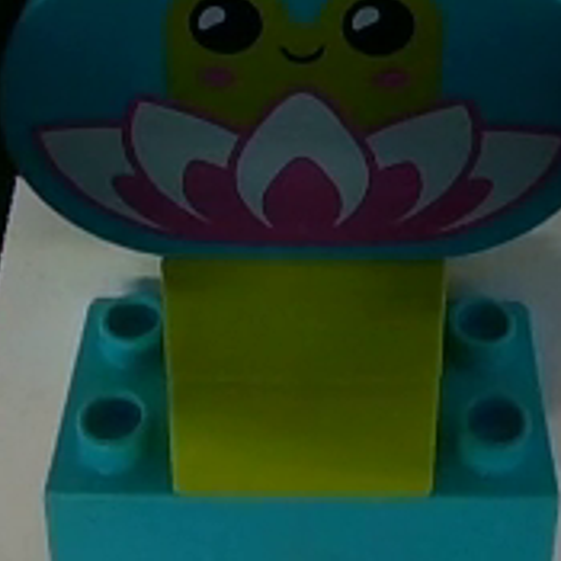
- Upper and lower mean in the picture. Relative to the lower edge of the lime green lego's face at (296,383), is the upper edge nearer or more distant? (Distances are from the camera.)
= nearer
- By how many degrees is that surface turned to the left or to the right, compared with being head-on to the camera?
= 3° left
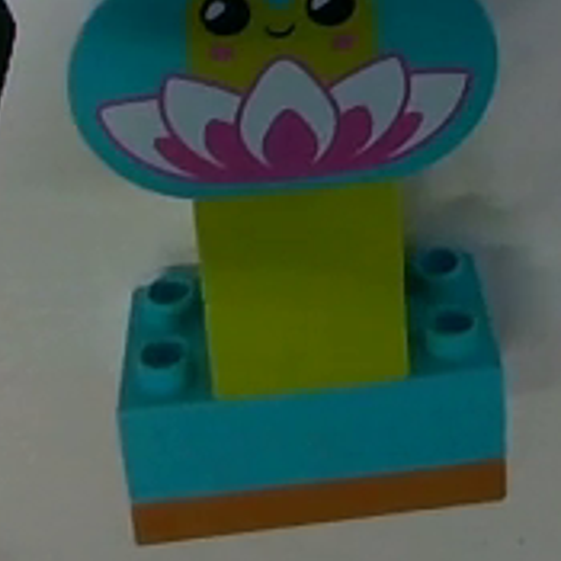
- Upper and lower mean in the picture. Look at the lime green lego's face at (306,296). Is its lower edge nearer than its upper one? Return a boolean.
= false
